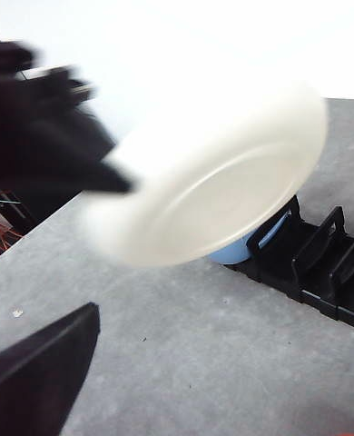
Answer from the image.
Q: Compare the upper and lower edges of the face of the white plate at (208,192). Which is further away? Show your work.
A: Normal (right, down, forward): [0.47, 0.70, -0.53]
Result: lower
